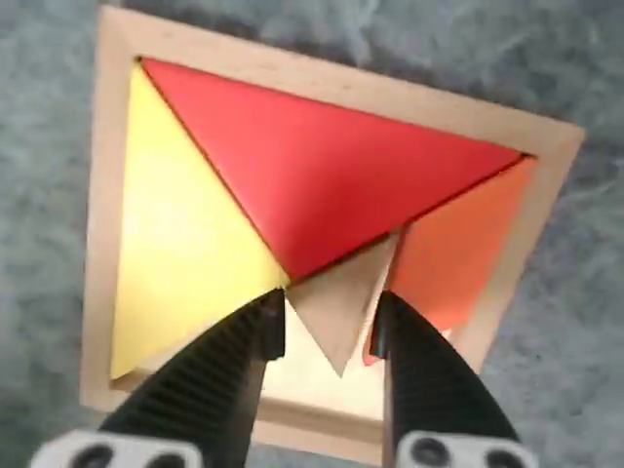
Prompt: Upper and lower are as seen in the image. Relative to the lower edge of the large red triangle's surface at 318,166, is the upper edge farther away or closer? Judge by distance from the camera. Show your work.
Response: Normal (right, down, forward): [-0.03, 0.35, -0.94]
Result: closer

